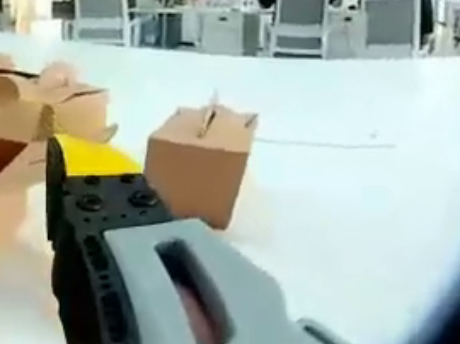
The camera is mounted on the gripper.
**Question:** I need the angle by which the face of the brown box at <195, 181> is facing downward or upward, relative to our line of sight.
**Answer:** 28° downward.

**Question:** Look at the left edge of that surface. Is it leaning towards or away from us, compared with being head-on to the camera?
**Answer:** Away from us.

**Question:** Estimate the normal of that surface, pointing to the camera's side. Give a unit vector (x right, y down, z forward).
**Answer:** x=-0.15, y=0.44, z=-0.89

